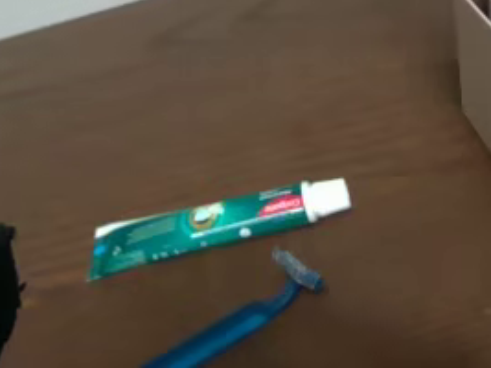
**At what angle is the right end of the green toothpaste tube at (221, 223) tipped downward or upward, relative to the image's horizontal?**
14 deg up.

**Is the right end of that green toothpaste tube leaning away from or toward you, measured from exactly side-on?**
Toward.

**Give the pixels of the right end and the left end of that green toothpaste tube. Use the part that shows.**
(347, 192) and (85, 256)

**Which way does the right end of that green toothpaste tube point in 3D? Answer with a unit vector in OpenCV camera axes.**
(0.96, -0.23, -0.17)

